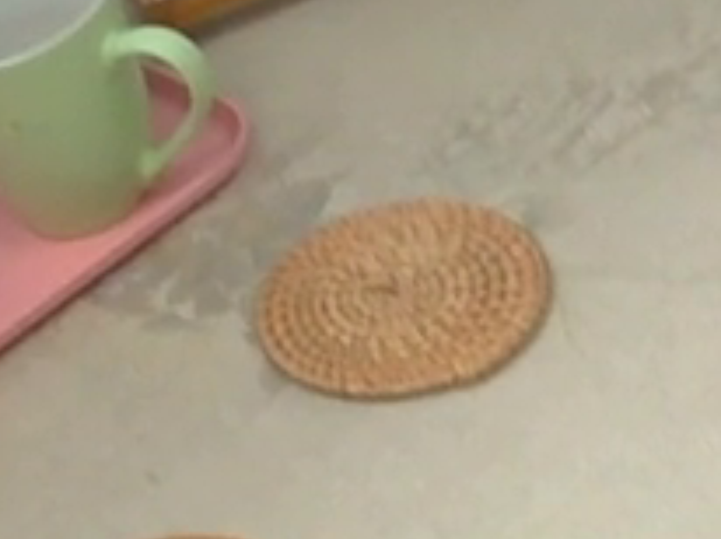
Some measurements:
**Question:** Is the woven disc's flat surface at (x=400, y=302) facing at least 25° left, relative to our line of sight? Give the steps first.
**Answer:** Normal (right, down, forward): [-0.19, -0.71, -0.68]
Result: No

